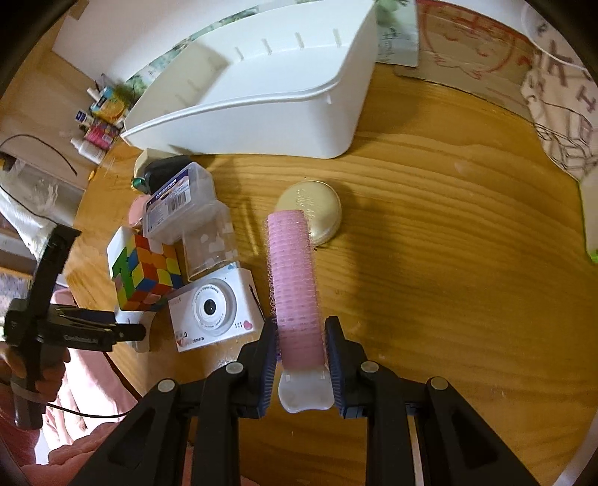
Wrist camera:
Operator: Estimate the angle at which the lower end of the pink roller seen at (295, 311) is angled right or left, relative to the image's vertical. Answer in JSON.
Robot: {"direction": "right", "degrees": 7}
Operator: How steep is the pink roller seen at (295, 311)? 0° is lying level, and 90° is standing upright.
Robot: 2°
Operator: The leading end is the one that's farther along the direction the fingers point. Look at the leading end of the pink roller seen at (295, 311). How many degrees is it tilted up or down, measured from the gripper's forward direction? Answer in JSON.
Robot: {"direction": "up", "degrees": 60}
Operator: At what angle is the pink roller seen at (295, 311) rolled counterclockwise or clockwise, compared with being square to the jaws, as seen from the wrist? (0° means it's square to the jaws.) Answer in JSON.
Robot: {"direction": "counterclockwise", "degrees": 8}
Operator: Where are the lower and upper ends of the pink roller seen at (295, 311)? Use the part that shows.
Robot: (308, 411) and (284, 210)
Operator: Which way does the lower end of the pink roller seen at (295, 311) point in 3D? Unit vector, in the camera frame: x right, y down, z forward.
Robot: [0.12, 0.93, -0.35]
